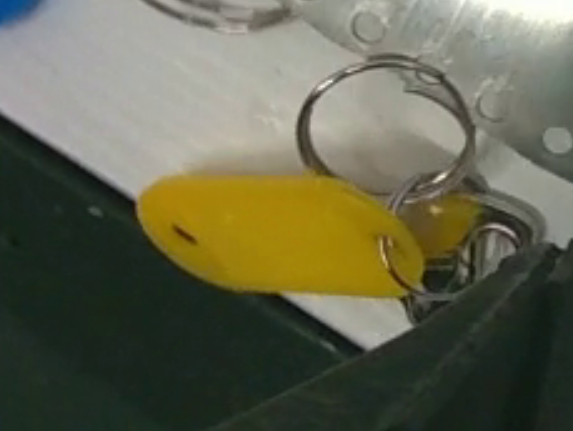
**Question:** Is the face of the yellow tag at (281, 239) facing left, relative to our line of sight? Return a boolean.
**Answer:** true

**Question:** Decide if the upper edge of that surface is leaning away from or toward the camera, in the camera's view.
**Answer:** toward

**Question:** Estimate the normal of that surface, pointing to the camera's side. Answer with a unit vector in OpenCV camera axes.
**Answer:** (-0.46, 0.57, -0.68)

